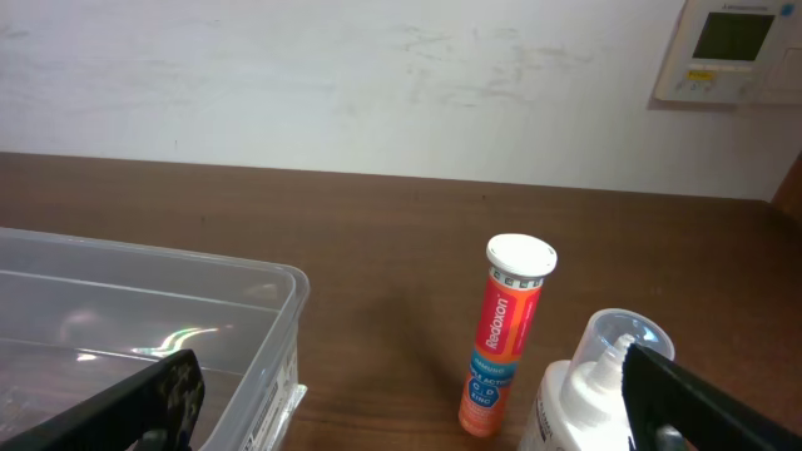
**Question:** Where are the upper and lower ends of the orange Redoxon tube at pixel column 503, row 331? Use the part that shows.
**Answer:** column 530, row 236 and column 473, row 435

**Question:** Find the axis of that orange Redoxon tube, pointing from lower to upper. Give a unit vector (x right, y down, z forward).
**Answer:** (0.08, -0.85, -0.52)

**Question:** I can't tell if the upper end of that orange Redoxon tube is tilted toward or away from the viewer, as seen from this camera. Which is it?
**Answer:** Toward the viewer

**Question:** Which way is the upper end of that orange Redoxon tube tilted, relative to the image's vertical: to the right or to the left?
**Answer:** To the right

